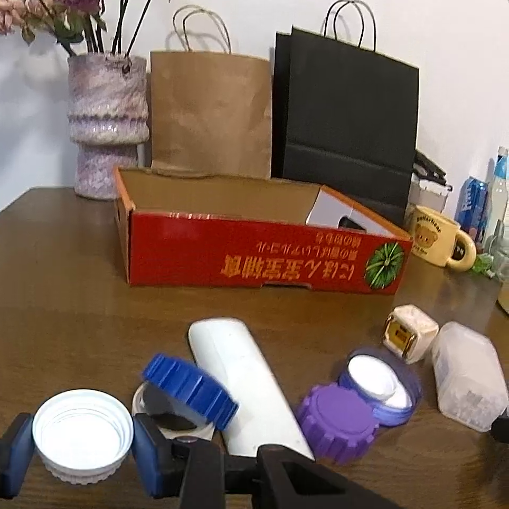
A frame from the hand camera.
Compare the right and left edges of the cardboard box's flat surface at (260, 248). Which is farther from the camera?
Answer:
right
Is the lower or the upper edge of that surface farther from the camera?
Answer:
lower
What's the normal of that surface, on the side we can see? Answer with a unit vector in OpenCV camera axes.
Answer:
(0.35, 0.44, -0.83)
